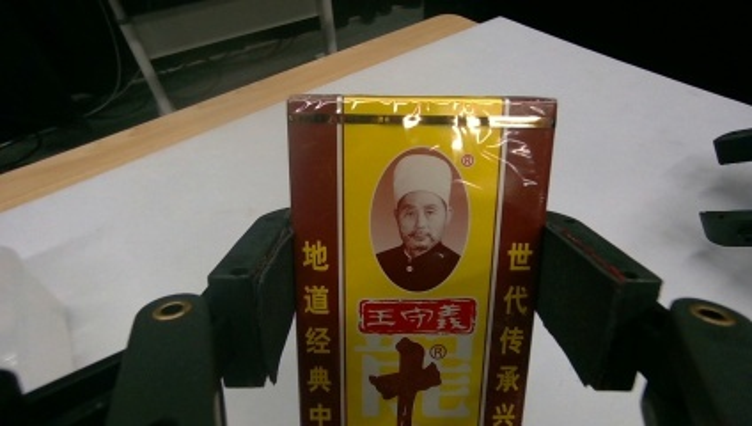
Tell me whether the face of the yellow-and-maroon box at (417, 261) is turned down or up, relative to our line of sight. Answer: down
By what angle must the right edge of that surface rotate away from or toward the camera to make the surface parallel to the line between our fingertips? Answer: 0 deg
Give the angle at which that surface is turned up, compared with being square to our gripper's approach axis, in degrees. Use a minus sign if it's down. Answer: 5
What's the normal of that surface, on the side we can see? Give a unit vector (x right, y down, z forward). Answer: [0.00, 0.21, -0.98]
